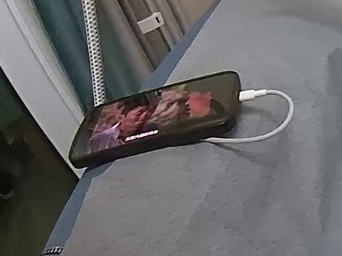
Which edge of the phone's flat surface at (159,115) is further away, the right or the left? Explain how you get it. Normal (right, down, forward): [-0.38, -0.74, -0.56]
Result: The left edge.
